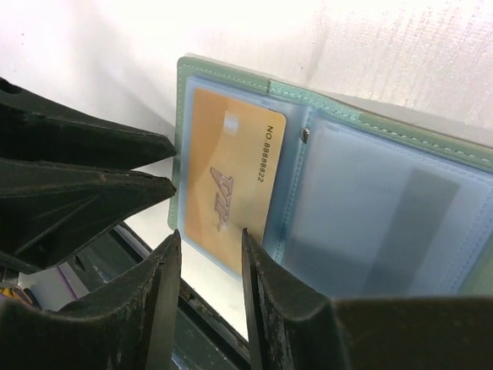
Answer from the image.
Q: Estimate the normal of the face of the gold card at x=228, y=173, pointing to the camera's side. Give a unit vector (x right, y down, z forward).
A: [-0.66, 0.24, -0.71]
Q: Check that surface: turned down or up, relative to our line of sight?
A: down
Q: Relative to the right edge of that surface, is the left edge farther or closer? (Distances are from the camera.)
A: farther
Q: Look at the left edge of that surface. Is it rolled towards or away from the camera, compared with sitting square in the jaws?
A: away from the camera
